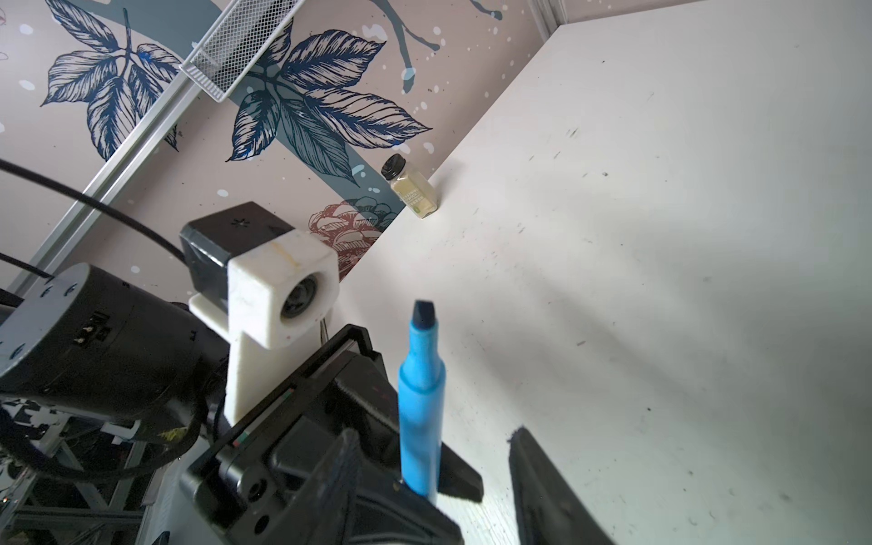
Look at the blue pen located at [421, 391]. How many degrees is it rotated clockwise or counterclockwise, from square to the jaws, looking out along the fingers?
CW by 2°
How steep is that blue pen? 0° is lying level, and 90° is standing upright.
47°
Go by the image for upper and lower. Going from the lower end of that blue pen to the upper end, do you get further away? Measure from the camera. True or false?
false
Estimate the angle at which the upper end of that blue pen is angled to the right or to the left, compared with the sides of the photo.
right by 1°
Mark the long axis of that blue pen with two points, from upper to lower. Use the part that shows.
[422, 300] and [419, 502]
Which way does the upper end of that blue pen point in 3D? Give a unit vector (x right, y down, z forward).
(0.04, -0.85, -0.52)
